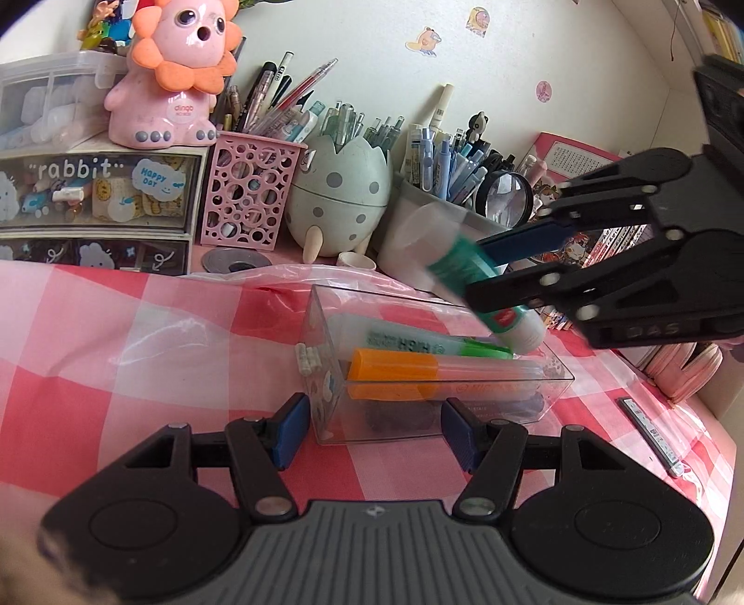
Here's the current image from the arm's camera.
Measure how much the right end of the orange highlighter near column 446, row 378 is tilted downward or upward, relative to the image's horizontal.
3 degrees down
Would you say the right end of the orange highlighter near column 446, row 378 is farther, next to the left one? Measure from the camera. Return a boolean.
true
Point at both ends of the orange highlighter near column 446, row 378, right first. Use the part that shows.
column 545, row 382 and column 347, row 372
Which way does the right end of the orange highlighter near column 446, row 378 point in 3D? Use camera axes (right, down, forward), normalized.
x=0.90, y=0.15, z=0.40
